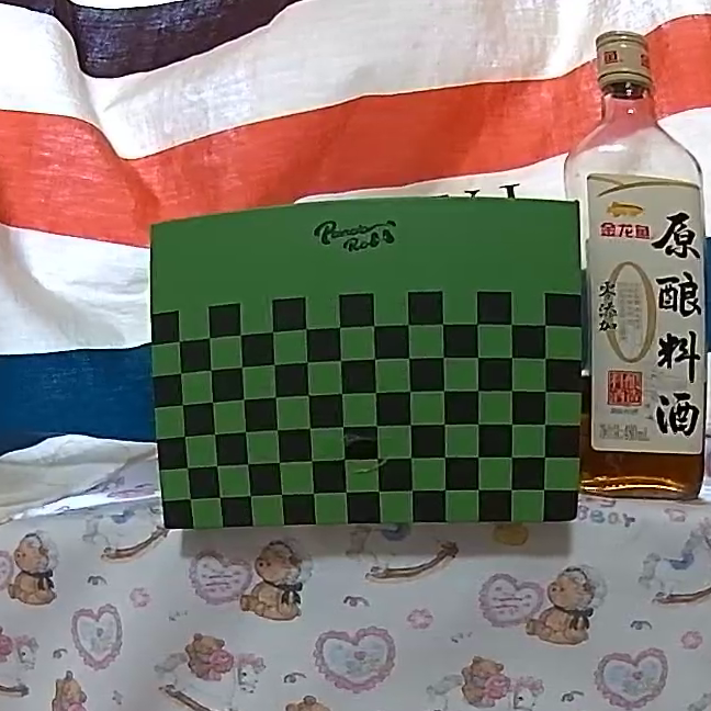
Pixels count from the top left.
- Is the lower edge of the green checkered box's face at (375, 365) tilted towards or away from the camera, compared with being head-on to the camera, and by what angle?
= 0 degrees.
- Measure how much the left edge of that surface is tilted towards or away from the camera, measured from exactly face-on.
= 4 degrees away from the camera.
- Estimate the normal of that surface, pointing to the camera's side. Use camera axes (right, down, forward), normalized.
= (-0.11, -0.01, -0.99)
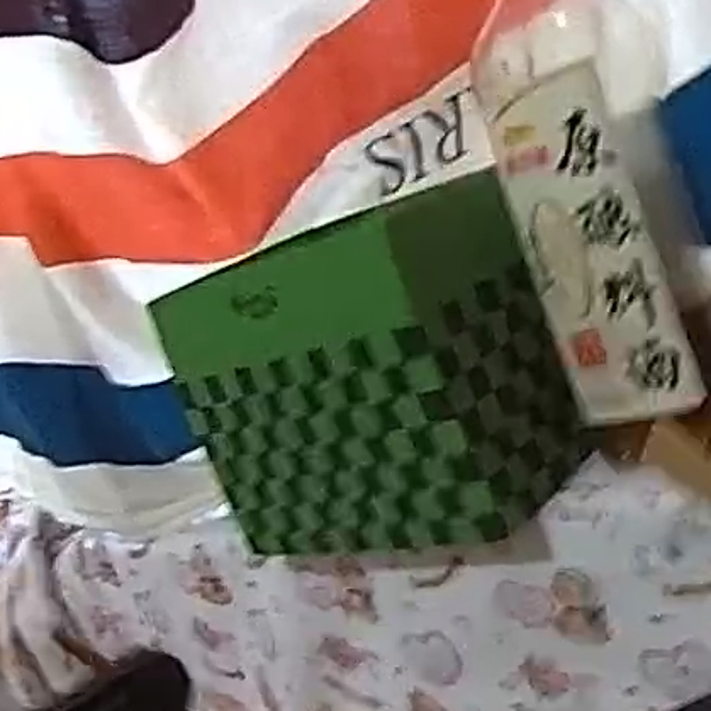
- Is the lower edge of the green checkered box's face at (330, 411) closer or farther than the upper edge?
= Farther.
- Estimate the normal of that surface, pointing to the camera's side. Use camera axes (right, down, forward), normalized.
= (-0.63, 0.38, -0.68)
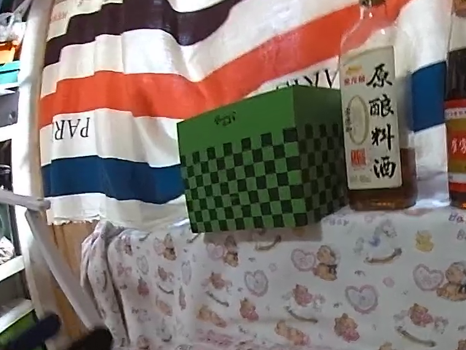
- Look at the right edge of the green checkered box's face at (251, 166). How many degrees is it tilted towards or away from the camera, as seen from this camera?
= 40 degrees towards the camera.
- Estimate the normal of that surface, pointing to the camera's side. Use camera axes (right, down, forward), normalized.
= (-0.67, 0.17, -0.72)
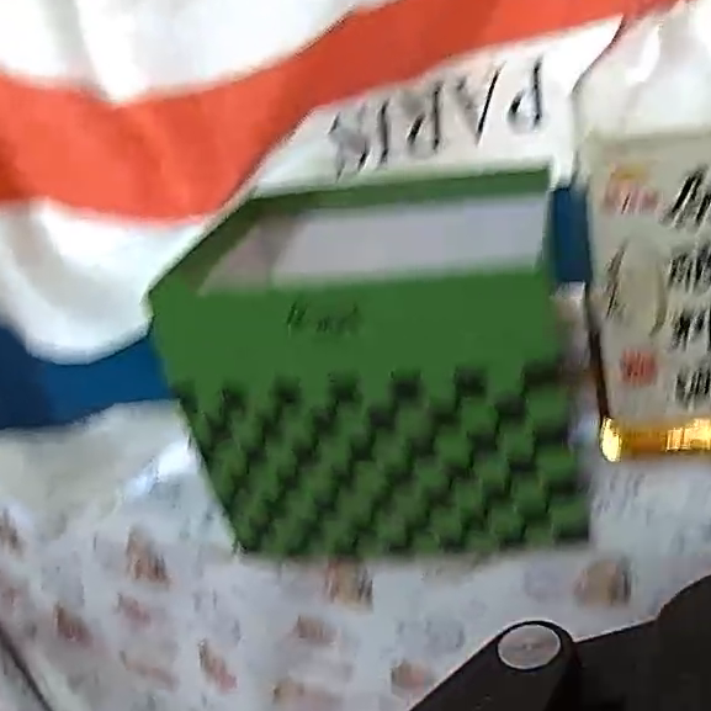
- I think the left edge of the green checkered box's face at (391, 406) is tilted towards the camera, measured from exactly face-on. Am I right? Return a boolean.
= False
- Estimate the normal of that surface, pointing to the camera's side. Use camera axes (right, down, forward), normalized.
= (-0.24, 0.49, -0.84)
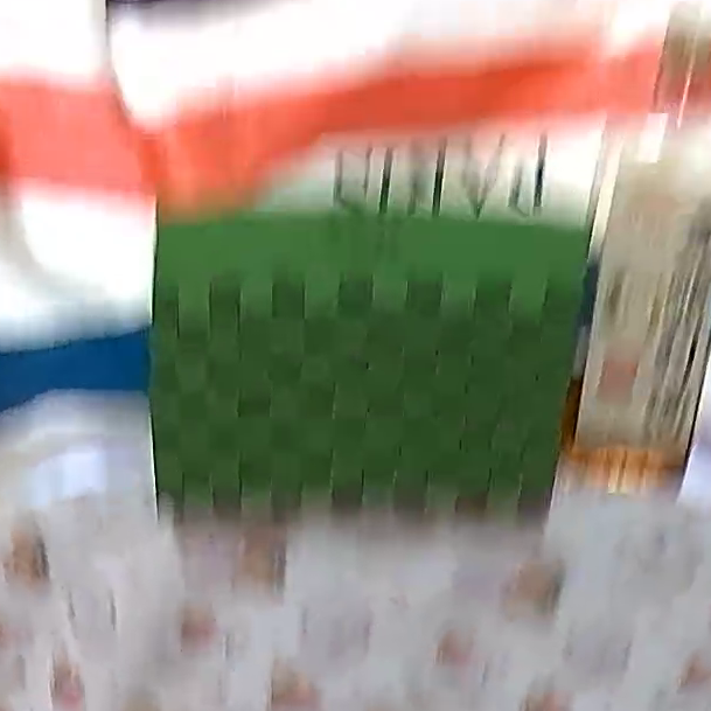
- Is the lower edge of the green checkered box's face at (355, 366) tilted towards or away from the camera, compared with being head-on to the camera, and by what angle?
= 8 degrees away from the camera.
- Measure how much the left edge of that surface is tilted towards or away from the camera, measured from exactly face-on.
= 6 degrees away from the camera.
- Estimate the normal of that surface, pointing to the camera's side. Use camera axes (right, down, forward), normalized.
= (-0.11, 0.12, -0.99)
